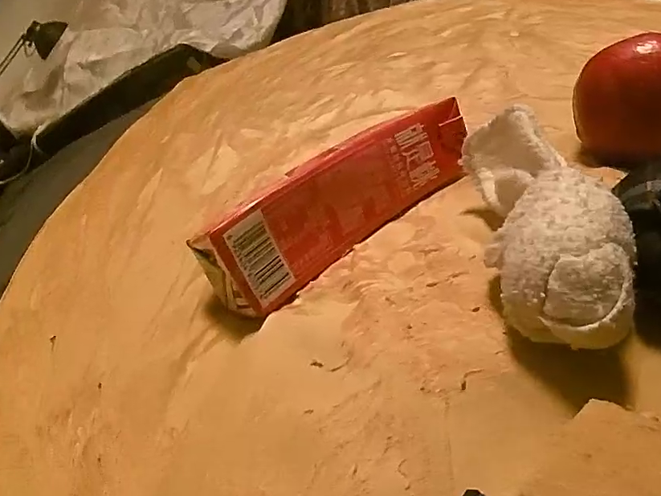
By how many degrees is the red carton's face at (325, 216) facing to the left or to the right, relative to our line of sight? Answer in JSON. {"direction": "right", "degrees": 23}
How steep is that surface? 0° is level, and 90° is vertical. 72 degrees.
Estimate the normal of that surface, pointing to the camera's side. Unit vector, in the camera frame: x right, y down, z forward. x=0.40, y=0.01, z=-0.92
